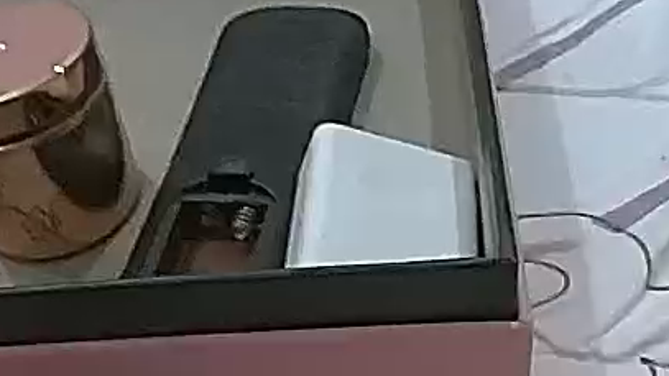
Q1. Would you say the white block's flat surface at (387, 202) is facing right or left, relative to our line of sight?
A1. Right

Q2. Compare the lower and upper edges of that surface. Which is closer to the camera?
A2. The lower edge

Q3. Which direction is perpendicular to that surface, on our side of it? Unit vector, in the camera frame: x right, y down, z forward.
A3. (0.22, -0.68, -0.70)

